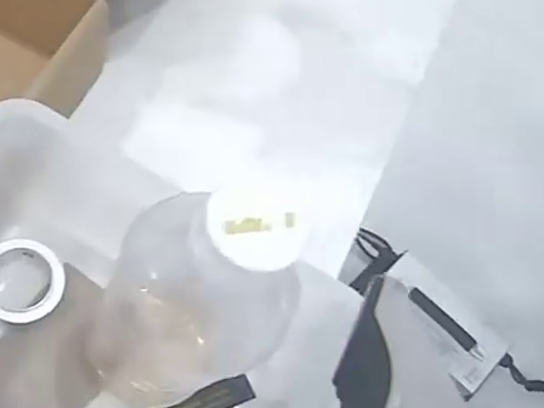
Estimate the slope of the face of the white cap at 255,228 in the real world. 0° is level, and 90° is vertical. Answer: 2°
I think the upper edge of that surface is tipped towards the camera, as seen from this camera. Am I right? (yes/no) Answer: No
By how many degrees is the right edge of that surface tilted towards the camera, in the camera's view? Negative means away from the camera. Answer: -21
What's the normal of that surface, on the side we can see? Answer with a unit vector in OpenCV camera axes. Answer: x=0.35, y=-0.38, z=-0.85
